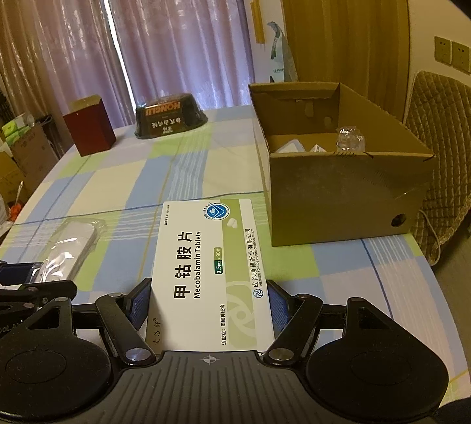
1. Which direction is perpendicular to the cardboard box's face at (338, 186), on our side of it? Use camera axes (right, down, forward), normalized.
[-0.01, 0.66, -0.75]
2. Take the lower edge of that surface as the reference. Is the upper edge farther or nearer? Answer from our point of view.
Nearer.
